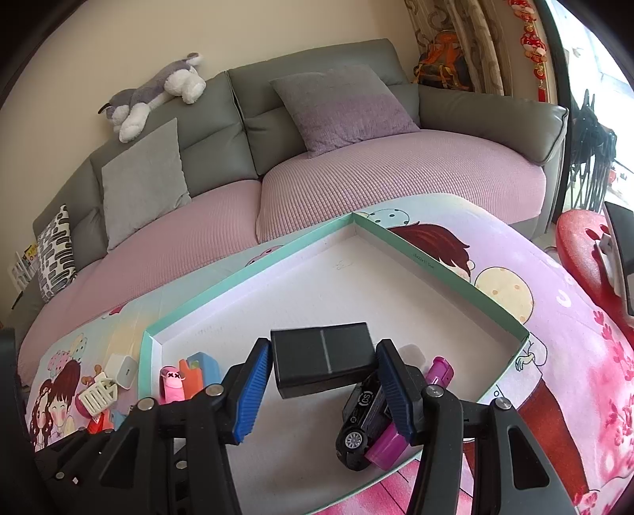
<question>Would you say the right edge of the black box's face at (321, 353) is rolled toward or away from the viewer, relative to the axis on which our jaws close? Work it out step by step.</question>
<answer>Normal (right, down, forward): [0.13, -0.59, -0.79]
Line between the fingertips: [1.00, 0.00, -0.02]
Result: Away</answer>
